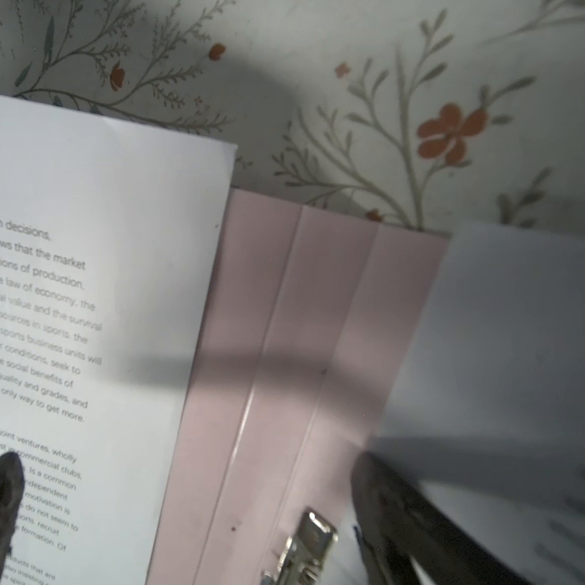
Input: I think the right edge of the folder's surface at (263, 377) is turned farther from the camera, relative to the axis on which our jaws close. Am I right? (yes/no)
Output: no
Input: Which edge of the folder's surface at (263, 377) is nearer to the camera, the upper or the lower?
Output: upper
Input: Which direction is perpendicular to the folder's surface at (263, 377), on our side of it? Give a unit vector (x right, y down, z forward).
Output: x=0.06, y=0.23, z=-0.97
